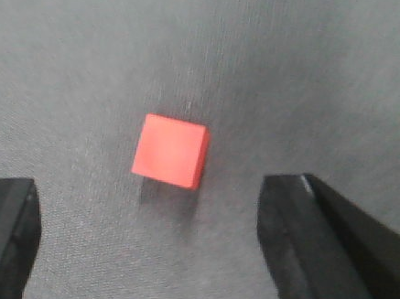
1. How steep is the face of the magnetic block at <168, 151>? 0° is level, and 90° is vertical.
5°.
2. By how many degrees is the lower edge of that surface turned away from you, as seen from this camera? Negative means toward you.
-7
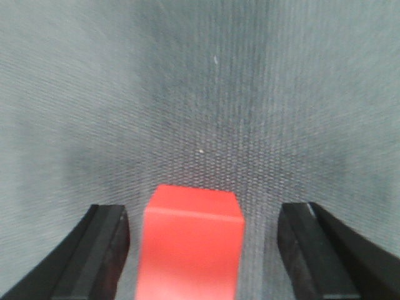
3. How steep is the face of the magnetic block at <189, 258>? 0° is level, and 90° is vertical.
4°.
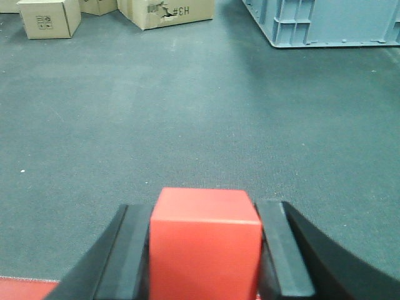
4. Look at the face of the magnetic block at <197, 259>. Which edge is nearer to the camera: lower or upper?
Upper.
